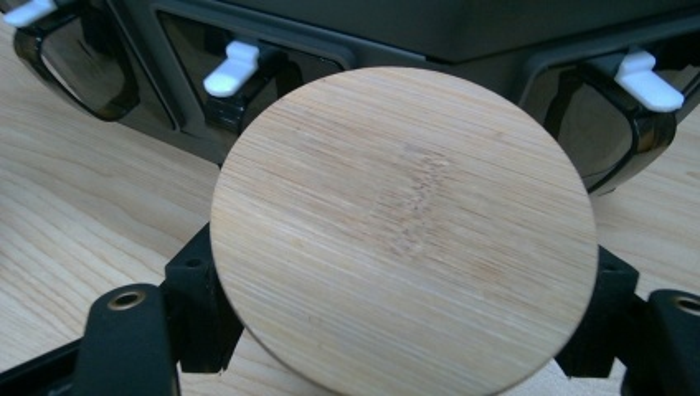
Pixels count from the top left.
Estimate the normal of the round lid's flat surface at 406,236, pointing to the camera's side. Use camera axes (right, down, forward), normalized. [-0.02, -0.39, -0.92]
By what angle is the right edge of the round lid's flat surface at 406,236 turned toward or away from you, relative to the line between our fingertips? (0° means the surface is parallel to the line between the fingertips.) 2 deg toward me
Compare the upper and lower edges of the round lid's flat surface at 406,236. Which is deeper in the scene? the upper edge
